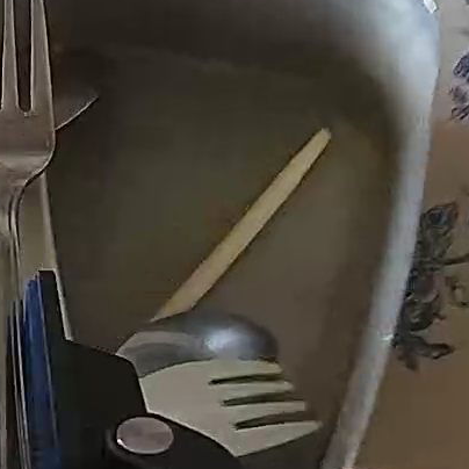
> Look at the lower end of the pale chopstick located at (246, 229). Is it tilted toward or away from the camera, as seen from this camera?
toward
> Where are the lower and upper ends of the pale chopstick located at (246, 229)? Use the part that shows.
(161, 325) and (327, 130)
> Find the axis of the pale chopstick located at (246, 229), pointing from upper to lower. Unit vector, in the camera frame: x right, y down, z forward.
x=-0.62, y=0.71, z=-0.35
